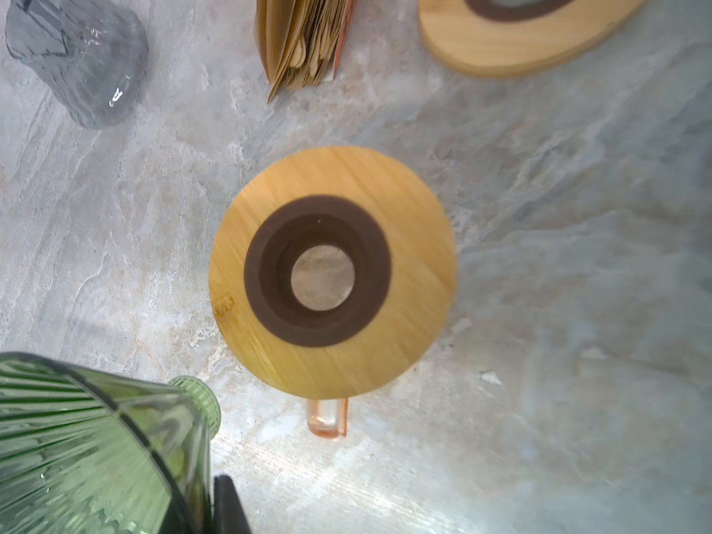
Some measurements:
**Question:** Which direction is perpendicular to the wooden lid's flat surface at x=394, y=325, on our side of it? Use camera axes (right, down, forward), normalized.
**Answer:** [-0.11, -0.15, -0.98]

